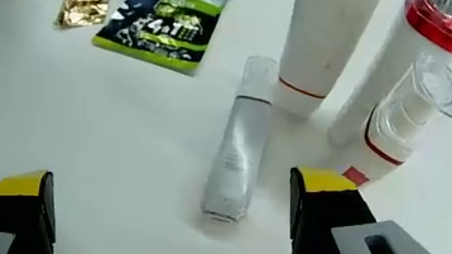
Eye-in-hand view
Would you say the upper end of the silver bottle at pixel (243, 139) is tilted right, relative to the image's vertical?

yes

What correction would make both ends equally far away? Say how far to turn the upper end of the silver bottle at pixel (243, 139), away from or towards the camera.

turn it towards the camera by 28 deg

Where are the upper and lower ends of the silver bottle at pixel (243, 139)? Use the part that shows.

(260, 57) and (220, 220)

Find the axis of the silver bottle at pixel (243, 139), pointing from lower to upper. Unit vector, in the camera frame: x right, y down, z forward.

(0.23, -0.86, 0.45)

